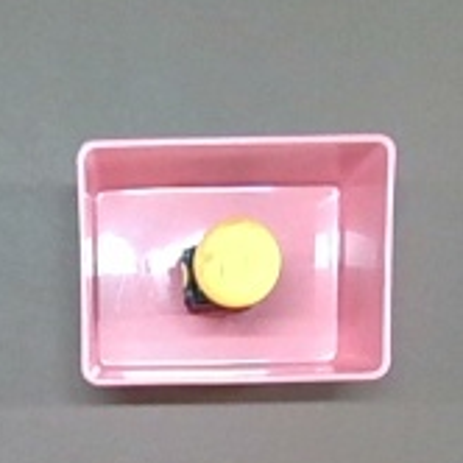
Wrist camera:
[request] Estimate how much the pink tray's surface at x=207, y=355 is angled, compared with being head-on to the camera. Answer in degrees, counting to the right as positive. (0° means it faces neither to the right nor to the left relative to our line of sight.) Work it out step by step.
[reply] Normal (right, down, forward): x=0.15, y=-0.12, z=-0.98
Result: 7
